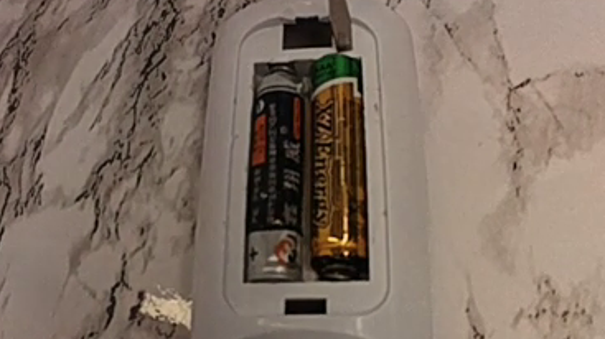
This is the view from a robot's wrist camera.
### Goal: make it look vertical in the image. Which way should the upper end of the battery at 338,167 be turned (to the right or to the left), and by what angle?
Turn it 1 degree to the right.

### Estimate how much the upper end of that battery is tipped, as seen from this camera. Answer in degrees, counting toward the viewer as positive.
-26

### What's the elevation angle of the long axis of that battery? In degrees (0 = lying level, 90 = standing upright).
1 degree.

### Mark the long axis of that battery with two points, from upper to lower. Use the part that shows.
337,54 and 339,280

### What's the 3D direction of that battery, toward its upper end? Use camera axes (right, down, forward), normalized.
[0.02, -0.91, 0.42]

